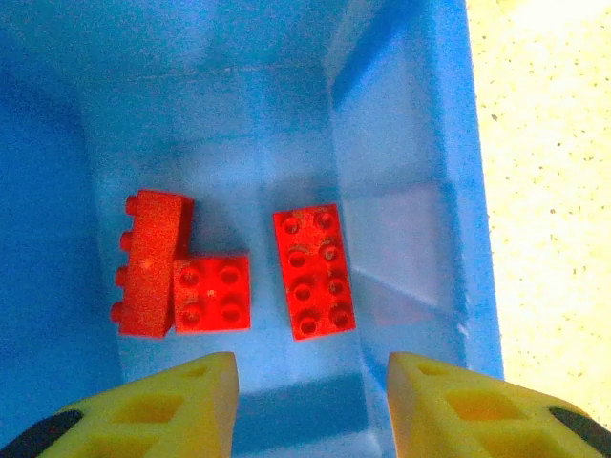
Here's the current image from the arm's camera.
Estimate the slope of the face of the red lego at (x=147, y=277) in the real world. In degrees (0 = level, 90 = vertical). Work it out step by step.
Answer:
Normal (right, down, forward): [0.11, 0.05, -0.99]
Up: [0.13, 0.03, -0.99]
Result: 2 deg
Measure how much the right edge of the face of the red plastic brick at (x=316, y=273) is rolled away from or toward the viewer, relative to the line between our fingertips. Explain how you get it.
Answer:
Normal (right, down, forward): [0.12, 0.03, -0.99]
Line between the fingertips: [1.00, -0.01, -0.01]
Result: 8 deg away
